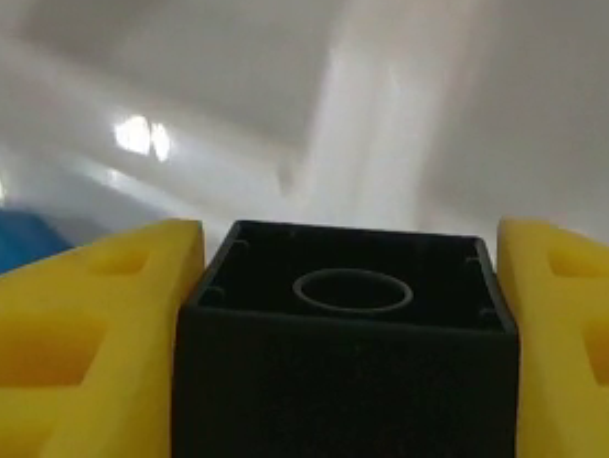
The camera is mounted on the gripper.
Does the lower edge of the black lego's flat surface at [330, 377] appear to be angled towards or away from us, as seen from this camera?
away from us
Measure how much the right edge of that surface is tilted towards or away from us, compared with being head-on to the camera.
towards us by 6 degrees
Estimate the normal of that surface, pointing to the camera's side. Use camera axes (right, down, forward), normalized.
[-0.12, 0.34, -0.93]
